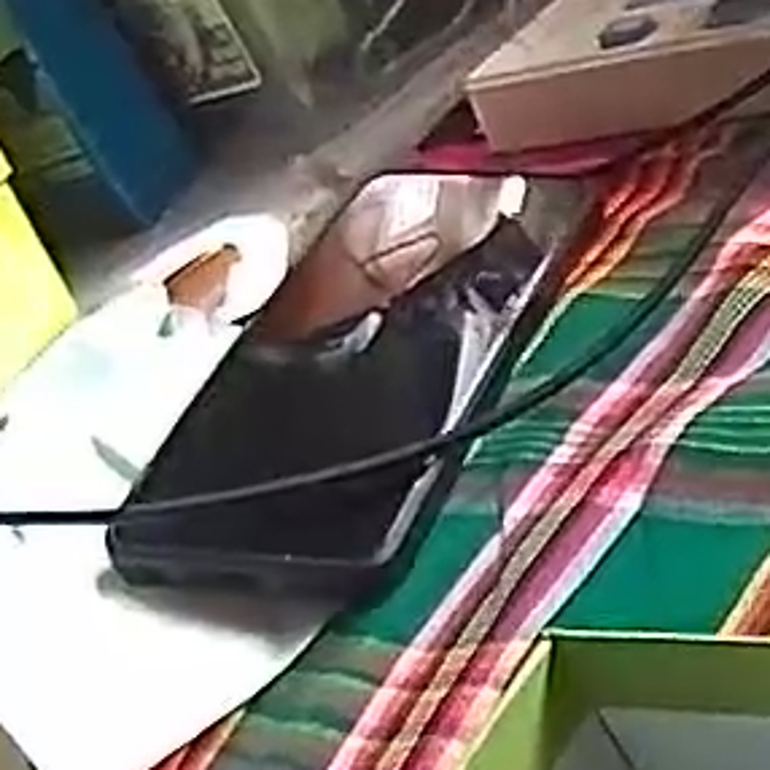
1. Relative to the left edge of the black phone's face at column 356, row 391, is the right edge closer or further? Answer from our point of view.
Closer
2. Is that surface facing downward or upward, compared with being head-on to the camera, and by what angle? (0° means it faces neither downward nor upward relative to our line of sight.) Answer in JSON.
{"direction": "up", "degrees": 55}
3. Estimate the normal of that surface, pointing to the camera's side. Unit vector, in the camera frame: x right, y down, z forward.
(-0.18, -0.80, -0.56)
